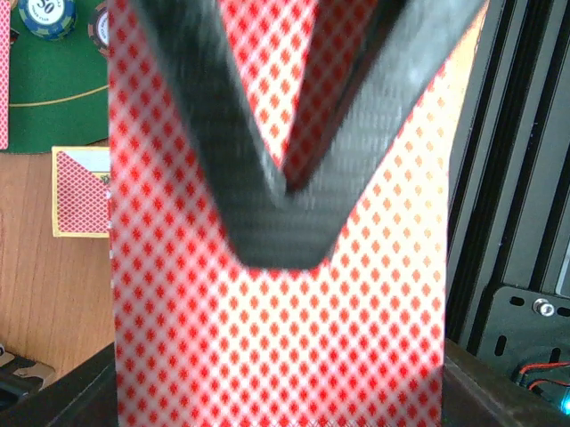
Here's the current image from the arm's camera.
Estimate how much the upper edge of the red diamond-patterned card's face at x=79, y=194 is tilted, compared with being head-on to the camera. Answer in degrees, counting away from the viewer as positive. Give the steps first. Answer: Normal (right, down, forward): x=-0.03, y=0.06, z=-1.00
Result: -1
